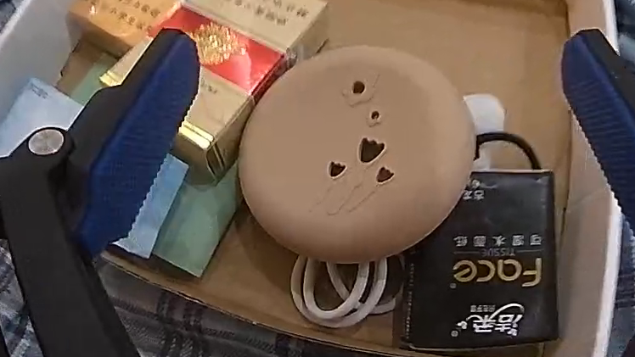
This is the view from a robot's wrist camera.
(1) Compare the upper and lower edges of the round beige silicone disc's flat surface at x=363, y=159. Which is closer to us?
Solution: Lower
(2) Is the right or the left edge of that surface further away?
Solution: Left
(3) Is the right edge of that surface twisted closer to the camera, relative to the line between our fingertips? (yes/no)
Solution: Yes
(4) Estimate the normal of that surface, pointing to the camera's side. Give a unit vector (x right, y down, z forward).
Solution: [-0.33, -0.31, -0.89]
